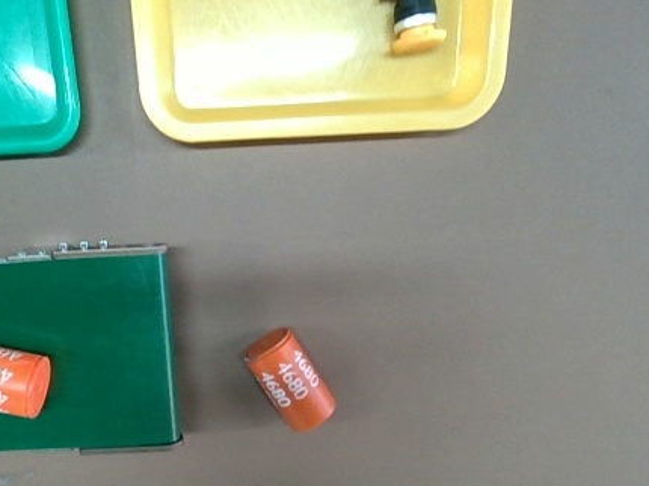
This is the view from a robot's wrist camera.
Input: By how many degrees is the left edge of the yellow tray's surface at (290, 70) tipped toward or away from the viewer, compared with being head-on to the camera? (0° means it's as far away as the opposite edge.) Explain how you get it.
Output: Normal (right, down, forward): [0.16, 0.12, -0.98]
Result: 6 degrees toward the viewer
